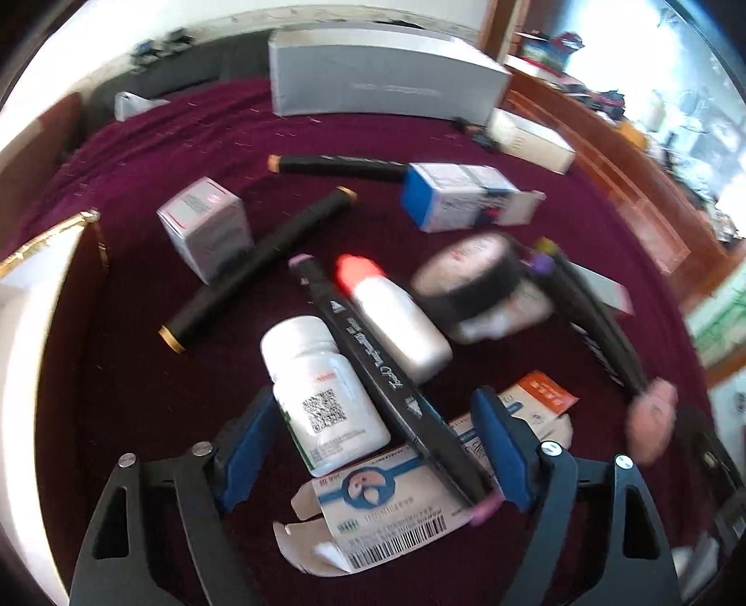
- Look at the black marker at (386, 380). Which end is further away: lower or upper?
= the upper end
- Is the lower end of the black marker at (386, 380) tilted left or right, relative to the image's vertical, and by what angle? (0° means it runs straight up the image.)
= 37 degrees right
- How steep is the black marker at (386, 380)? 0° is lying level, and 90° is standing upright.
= 7 degrees
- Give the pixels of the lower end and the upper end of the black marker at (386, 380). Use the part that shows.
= (481, 501) and (296, 255)
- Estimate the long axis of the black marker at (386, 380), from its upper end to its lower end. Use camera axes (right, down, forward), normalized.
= x=0.56, y=0.67, z=-0.48
